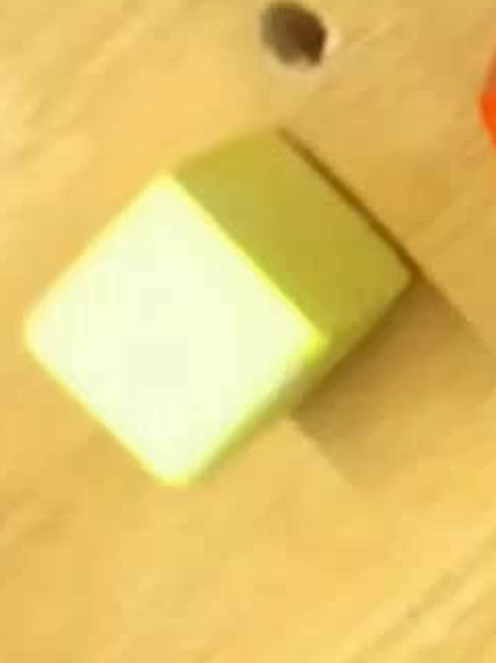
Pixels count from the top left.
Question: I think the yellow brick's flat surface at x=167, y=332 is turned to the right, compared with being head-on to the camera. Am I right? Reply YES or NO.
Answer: NO

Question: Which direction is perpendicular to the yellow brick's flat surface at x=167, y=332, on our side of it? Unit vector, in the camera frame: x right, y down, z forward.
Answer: [-0.57, 0.21, -0.80]

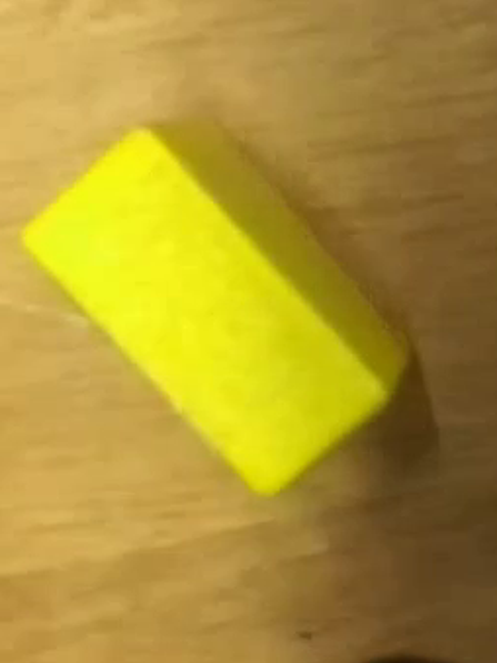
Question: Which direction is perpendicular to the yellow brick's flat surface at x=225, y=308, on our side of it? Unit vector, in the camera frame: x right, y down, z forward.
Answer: [-0.16, 0.11, -0.98]

